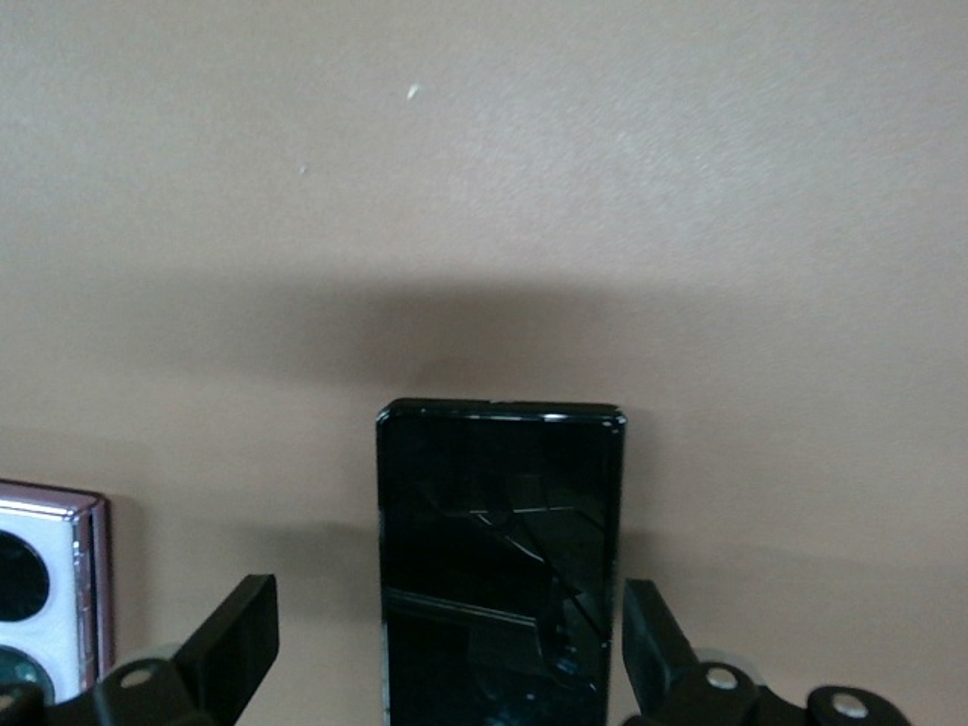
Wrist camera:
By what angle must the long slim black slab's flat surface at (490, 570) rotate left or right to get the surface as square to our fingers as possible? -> turn it right by 4°
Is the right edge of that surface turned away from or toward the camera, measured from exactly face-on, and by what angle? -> toward by 5°
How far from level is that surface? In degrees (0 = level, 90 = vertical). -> 1°
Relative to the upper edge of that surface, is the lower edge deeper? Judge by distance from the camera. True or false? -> true
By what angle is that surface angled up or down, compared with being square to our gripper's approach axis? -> down by 7°
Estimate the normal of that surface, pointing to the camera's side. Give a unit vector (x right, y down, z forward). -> x=-0.08, y=0.19, z=-0.98
